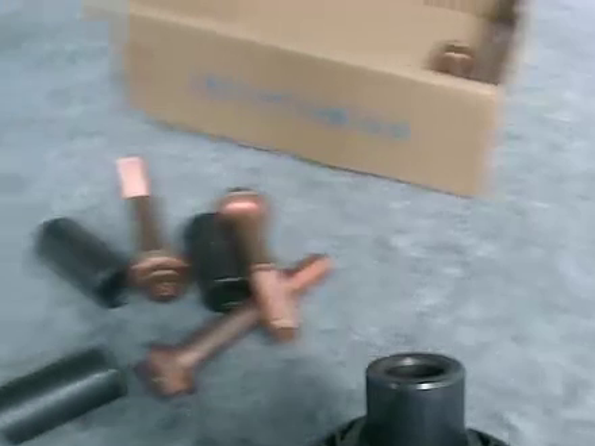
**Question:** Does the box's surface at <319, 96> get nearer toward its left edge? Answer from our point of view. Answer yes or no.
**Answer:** no

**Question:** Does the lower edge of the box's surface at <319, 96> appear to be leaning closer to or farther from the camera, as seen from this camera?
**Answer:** farther

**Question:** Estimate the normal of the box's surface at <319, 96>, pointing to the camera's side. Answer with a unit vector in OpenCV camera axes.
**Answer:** [-0.34, 0.71, -0.62]

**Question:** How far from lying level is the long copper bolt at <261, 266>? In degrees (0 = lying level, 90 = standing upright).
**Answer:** 7 degrees

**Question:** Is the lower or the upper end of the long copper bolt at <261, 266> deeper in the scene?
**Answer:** upper

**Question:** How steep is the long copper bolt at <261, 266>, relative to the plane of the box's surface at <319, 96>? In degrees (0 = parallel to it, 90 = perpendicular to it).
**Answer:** 56 degrees

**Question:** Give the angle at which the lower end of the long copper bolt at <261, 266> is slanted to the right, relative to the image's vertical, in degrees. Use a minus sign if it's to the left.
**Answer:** 17

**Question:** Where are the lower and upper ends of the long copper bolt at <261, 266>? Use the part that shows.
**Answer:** <284, 340> and <238, 188>

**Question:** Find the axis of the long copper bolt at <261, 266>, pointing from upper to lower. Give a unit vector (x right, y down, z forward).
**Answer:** [0.21, 0.59, -0.78]

